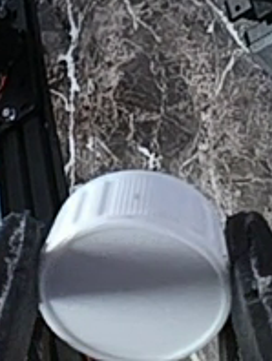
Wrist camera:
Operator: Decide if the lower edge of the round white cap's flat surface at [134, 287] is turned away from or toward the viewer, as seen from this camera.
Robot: away
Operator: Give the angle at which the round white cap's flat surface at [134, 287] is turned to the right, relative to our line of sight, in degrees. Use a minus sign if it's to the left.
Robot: -8
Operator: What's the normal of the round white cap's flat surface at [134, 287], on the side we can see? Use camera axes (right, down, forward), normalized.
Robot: x=-0.10, y=0.54, z=-0.84
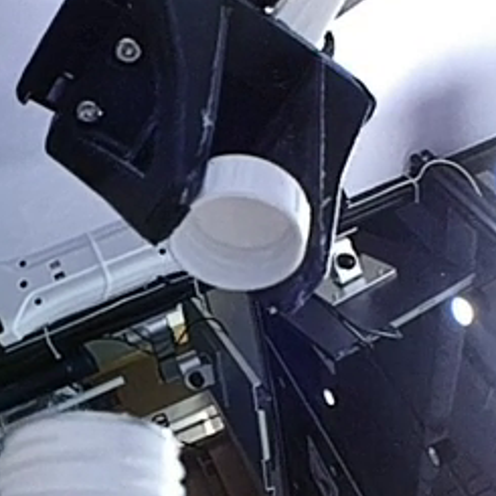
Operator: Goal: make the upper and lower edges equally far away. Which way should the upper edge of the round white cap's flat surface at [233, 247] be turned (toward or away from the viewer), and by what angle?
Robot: turn it away from the viewer by 47°
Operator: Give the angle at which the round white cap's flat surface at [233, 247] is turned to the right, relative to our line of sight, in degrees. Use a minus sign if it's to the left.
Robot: -10
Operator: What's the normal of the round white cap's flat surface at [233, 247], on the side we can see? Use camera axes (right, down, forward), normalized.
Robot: x=-0.11, y=0.72, z=-0.68
